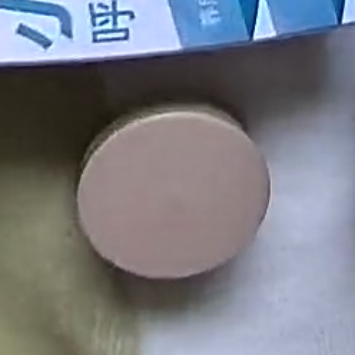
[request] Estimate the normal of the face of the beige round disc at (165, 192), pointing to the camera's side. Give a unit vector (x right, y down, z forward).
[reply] [0.07, 0.28, -0.96]
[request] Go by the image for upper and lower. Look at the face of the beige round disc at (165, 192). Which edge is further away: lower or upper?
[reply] the lower edge
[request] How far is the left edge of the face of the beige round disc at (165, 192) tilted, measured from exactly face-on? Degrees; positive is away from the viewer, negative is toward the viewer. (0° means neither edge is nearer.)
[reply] -3
